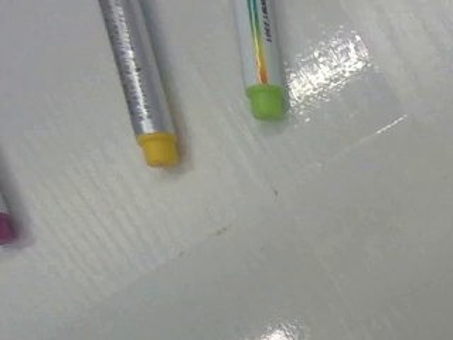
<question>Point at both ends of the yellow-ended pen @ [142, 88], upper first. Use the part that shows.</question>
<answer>[119, 0] and [161, 166]</answer>
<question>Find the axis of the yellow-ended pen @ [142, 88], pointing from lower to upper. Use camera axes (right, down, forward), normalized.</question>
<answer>(-0.17, -0.95, 0.25)</answer>
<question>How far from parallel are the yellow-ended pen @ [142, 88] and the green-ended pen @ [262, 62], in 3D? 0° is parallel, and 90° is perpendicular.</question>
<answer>6 degrees</answer>
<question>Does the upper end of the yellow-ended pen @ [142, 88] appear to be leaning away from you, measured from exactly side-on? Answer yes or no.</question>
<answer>yes</answer>
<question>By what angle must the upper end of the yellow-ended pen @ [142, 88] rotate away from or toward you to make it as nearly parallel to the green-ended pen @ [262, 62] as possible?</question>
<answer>turn it 3 degrees toward me</answer>
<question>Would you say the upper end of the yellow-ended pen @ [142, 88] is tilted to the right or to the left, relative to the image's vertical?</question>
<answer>to the left</answer>
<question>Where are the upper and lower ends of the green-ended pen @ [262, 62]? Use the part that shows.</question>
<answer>[253, 0] and [270, 120]</answer>
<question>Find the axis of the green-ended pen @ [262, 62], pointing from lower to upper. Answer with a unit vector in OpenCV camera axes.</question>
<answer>(-0.09, -0.97, 0.21)</answer>
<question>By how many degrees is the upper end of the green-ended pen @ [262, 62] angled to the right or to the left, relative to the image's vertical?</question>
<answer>8 degrees to the left</answer>
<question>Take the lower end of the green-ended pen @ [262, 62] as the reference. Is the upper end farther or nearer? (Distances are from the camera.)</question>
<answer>farther</answer>
